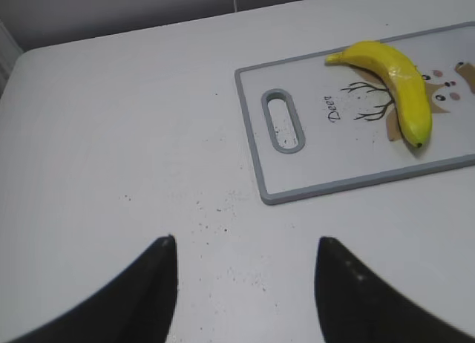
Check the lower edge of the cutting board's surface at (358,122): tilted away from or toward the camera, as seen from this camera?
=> toward
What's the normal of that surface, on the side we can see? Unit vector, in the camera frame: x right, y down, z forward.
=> [-0.13, -0.57, -0.81]
